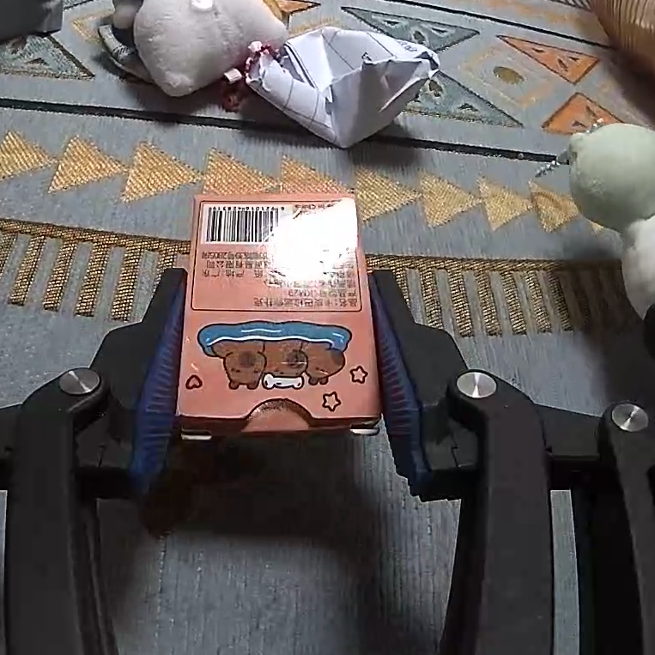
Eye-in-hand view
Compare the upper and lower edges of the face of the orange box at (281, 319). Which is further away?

Upper

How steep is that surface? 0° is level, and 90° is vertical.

7 degrees

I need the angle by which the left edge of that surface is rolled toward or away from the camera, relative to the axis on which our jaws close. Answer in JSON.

{"direction": "toward", "degrees": 1}

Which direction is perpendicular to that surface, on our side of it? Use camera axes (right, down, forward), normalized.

[0.11, -0.40, -0.91]

